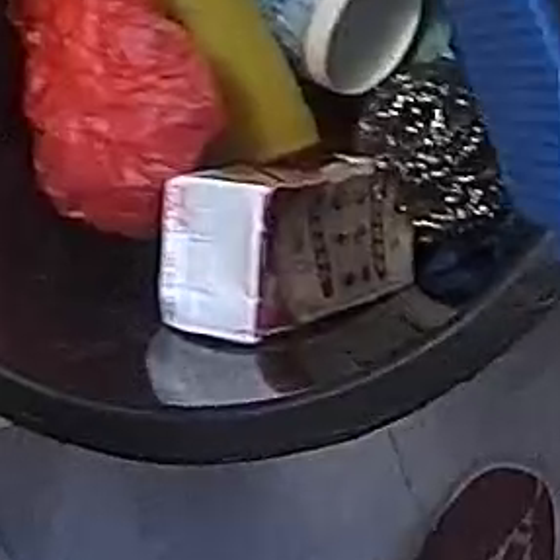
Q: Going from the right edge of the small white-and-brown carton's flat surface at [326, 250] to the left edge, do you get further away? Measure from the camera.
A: Nope.
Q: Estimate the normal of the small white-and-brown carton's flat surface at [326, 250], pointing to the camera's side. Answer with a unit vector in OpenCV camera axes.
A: x=0.82, y=0.07, z=-0.57
